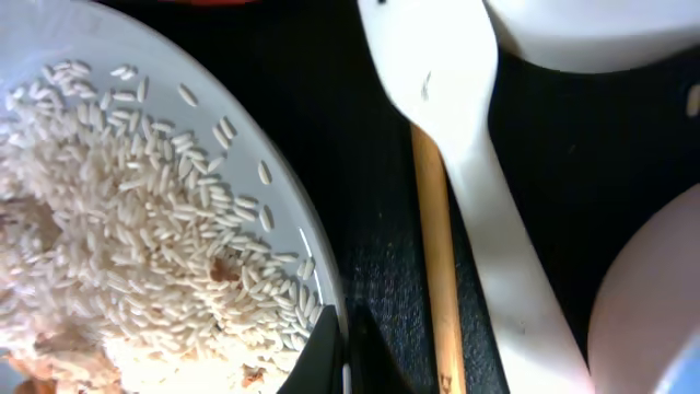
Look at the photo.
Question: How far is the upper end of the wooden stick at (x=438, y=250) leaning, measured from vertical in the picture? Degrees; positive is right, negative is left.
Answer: -6

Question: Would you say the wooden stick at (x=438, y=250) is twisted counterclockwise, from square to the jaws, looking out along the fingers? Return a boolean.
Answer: true

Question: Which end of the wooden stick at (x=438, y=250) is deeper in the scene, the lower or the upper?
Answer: lower

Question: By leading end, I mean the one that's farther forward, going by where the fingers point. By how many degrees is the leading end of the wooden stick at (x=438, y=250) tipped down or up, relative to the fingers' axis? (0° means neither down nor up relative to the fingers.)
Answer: up by 75 degrees

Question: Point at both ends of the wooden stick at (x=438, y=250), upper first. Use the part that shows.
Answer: (x=424, y=123) and (x=453, y=393)

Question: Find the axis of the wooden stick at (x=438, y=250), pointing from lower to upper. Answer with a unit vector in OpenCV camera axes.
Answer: x=-0.15, y=-0.97, z=-0.19

